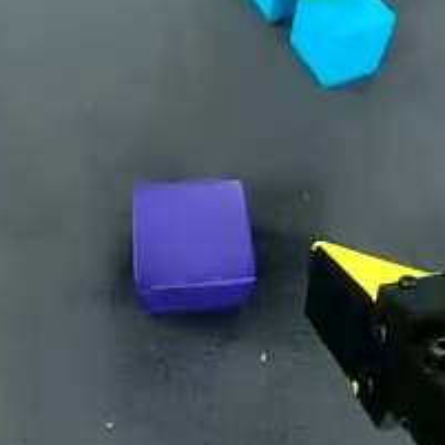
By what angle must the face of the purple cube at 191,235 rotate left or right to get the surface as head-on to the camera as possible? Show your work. Normal (right, down, forward): [0.07, -0.35, -0.93]
Result: Turn it 1° left.
